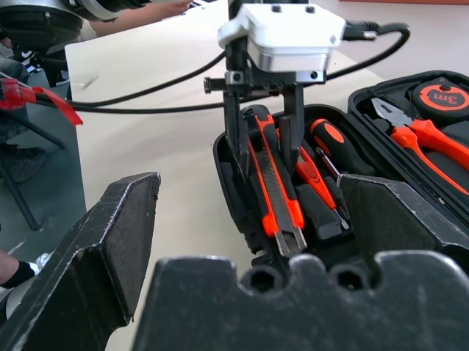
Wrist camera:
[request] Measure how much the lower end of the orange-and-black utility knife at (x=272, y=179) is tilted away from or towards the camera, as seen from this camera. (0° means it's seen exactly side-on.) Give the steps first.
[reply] Ends: lower (x=292, y=256); upper (x=254, y=105)
Axis, upper to lower (right, down, forward): x=0.13, y=0.80, z=-0.58
Result: towards the camera by 36°
